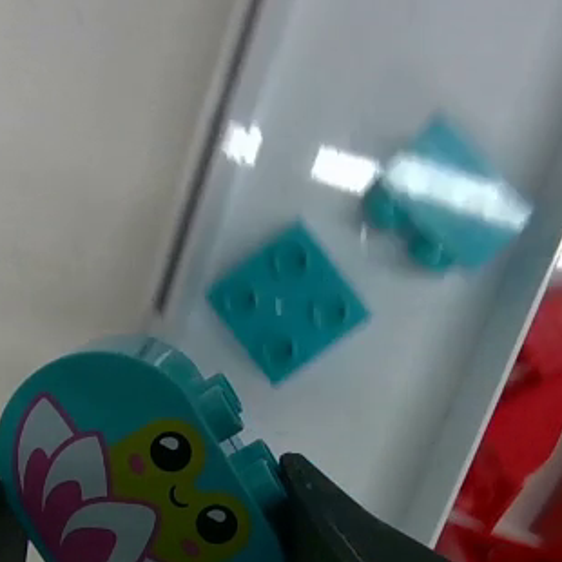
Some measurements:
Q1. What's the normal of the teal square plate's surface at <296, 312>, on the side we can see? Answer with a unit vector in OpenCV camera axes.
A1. x=-0.04, y=0.08, z=-1.00

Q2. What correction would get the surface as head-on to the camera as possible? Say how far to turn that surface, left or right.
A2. Turn it 1° right.

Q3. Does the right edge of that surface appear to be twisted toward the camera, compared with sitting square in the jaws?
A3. Yes.

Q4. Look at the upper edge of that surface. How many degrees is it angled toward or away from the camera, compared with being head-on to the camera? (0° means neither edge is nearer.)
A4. 7° toward the camera.

